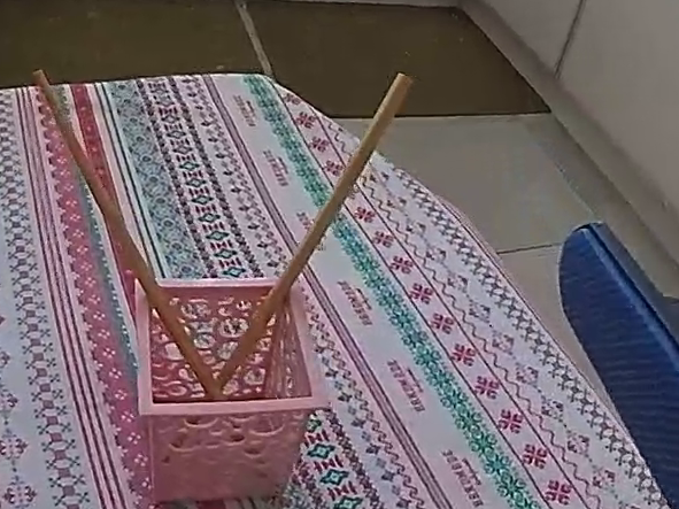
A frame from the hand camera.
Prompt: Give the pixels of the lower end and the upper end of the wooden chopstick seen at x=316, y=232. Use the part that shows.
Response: x=220, y=385 and x=407, y=75

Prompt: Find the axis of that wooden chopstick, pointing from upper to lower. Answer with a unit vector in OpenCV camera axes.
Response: (-0.51, 0.85, 0.13)

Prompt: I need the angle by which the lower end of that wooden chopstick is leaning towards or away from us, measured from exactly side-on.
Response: 8° away

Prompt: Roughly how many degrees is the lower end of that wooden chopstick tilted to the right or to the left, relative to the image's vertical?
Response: 31° left

